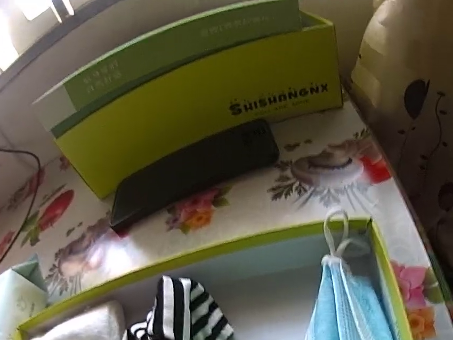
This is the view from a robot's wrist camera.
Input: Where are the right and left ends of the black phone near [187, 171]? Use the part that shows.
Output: [273, 137] and [106, 216]
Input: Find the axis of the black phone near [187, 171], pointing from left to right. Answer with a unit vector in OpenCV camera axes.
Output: [0.93, -0.37, -0.09]
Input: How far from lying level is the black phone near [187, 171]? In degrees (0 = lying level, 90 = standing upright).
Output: 1°
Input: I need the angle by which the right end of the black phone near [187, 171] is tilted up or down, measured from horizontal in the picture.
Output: Up by 25°
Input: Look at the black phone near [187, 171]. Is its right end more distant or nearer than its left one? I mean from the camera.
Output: Nearer
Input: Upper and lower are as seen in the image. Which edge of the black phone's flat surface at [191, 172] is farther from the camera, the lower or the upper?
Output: The upper edge
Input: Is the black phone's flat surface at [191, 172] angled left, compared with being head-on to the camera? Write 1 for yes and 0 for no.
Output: 1
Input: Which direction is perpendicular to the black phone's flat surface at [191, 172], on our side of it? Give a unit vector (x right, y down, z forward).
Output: [-0.35, -0.74, -0.57]
